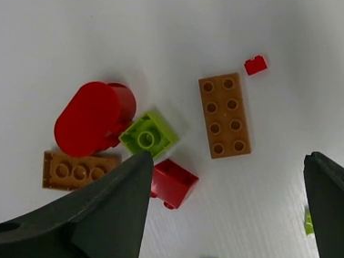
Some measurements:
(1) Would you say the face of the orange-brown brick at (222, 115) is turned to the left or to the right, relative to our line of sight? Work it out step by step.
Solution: Normal (right, down, forward): x=-0.32, y=0.09, z=-0.94
Result: to the left
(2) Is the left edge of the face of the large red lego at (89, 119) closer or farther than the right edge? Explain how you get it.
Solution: Normal (right, down, forward): x=-0.28, y=0.10, z=-0.95
Result: farther
